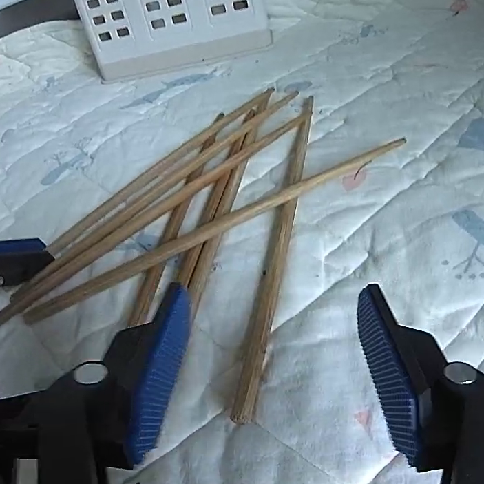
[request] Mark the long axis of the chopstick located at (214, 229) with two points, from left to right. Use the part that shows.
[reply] (23, 317) and (404, 138)
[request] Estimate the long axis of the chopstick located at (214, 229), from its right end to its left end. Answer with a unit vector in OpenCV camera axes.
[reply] x=-0.89, y=0.43, z=-0.14
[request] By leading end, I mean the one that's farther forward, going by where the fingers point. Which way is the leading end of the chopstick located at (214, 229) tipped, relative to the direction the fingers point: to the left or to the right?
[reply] Right
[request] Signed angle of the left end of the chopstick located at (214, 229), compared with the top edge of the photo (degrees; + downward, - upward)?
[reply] 25
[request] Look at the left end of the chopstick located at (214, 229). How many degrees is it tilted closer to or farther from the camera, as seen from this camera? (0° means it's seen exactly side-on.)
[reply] Closer by 7°
